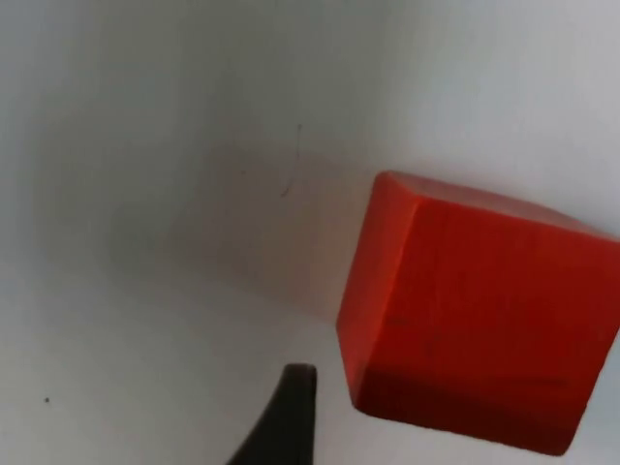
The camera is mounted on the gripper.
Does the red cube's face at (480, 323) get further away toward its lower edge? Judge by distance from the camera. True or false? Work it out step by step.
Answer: Normal (right, down, forward): (-0.04, 0.20, -0.98)
Result: true
